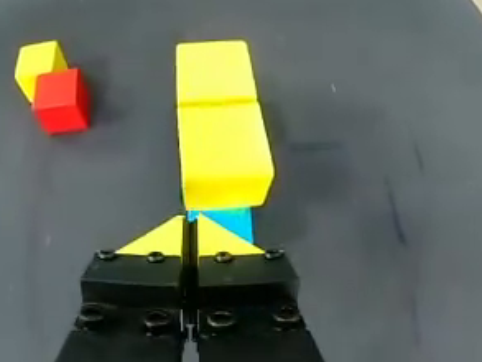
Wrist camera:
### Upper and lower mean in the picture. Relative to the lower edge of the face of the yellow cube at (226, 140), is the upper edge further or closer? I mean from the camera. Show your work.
Normal (right, down, forward): [0.08, -0.37, -0.93]
Result: further

